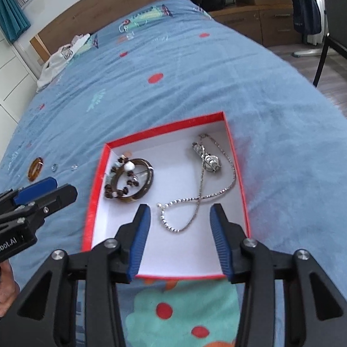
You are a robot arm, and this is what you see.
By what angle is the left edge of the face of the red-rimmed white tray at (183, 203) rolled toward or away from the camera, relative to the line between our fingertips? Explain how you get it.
Normal (right, down, forward): [-0.36, -0.44, -0.82]
Line between the fingertips: [1.00, 0.00, -0.03]
Result: Away by 20°
